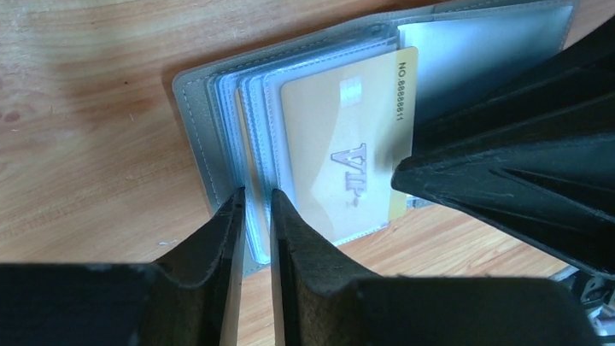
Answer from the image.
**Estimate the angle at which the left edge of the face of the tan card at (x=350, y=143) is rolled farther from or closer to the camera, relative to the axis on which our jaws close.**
16° closer to the camera

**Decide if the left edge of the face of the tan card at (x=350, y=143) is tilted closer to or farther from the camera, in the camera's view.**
closer to the camera

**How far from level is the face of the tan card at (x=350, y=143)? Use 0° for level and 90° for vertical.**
5°

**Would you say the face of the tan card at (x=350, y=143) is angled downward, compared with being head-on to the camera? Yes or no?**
yes

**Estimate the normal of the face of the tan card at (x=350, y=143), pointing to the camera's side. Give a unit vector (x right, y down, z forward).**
(0.39, 0.51, -0.77)

